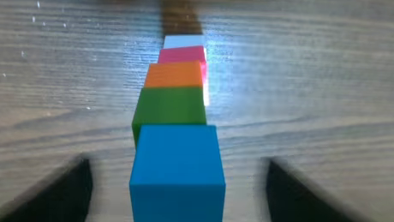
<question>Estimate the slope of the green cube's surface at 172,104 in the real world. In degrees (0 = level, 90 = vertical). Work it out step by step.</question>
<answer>Normal (right, down, forward): (-0.03, -0.78, -0.62)
Up: (0.05, 0.53, -0.85)
Result: 84°.</answer>
